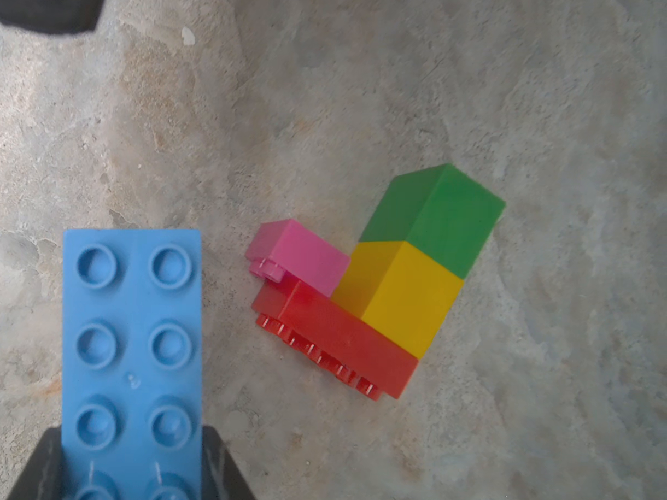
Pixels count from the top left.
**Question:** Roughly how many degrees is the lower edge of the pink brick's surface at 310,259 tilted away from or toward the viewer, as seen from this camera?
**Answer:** Toward the viewer by 1°

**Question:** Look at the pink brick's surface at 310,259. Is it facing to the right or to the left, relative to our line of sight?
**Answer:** To the right

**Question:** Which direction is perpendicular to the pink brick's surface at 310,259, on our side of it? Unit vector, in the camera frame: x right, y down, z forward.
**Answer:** x=0.54, y=-0.04, z=-0.84

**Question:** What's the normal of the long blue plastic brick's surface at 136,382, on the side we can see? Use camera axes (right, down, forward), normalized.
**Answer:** x=0.43, y=-0.05, z=-0.90

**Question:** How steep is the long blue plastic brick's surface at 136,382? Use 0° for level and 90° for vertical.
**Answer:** 8°

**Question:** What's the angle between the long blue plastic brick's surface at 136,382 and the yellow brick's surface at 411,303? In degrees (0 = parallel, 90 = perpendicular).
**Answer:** 8°

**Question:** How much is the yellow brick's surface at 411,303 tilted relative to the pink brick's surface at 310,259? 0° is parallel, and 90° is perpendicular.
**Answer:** 6°

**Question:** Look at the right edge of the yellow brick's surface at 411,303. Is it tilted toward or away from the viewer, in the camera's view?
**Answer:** Away from the viewer

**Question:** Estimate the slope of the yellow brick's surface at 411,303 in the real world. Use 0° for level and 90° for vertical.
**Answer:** 5°

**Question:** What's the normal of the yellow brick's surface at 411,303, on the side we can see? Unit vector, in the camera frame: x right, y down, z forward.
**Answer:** x=0.49, y=0.06, z=-0.87

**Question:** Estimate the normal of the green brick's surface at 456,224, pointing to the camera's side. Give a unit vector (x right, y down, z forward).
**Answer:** x=0.49, y=0.06, z=-0.87

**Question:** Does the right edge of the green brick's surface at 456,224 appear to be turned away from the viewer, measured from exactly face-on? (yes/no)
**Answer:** Yes

